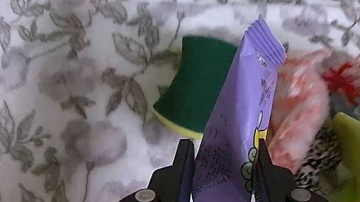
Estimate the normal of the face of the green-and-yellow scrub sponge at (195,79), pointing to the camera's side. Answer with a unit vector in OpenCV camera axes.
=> [0.00, -0.37, -0.93]
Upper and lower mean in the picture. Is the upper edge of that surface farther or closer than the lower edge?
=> farther
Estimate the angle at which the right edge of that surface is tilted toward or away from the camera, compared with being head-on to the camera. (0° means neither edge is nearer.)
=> 4° away from the camera
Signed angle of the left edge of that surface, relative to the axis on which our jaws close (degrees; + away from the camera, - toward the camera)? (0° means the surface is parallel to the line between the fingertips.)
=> -7
